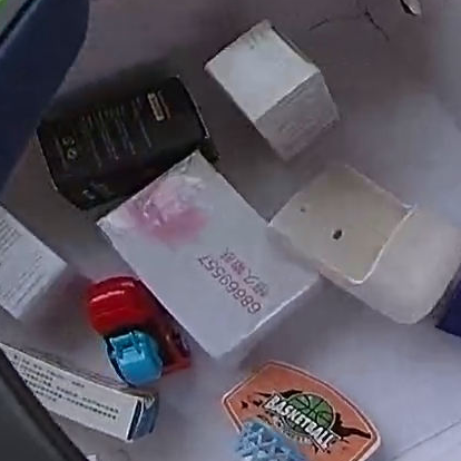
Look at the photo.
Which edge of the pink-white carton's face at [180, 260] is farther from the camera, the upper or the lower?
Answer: Upper.
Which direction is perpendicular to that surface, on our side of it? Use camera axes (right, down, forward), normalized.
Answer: [-0.14, -0.23, -0.96]
